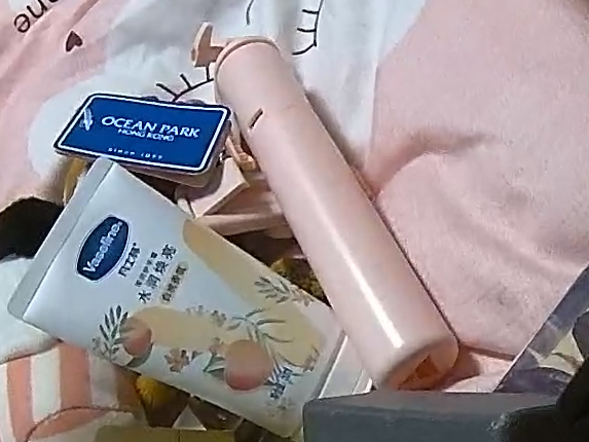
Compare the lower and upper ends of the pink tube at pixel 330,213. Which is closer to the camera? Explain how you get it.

Ends: upper 236,37; lower 427,388
Axis, lower to upper (right, down, forward): (-0.35, -0.68, 0.64)
Result: The lower end.

